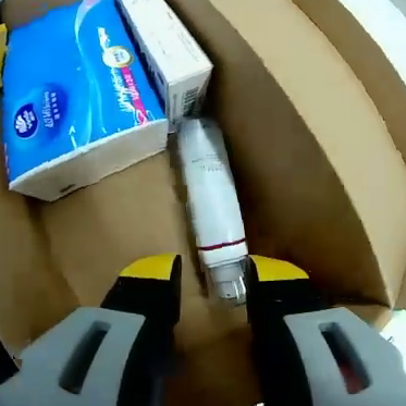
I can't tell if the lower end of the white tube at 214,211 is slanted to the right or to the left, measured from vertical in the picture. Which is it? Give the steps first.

Ends: lower 233,304; upper 195,118
Result: to the right

